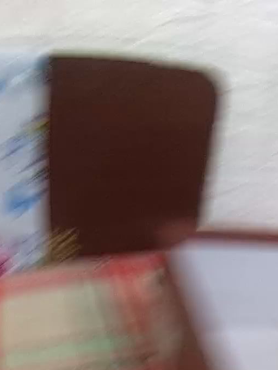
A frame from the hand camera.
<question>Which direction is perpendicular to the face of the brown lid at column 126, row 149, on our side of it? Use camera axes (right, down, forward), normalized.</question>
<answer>[0.33, 0.24, -0.91]</answer>
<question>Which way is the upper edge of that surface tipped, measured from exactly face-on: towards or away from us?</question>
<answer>Towards</answer>
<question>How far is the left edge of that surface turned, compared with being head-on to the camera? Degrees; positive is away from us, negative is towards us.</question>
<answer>-17</answer>
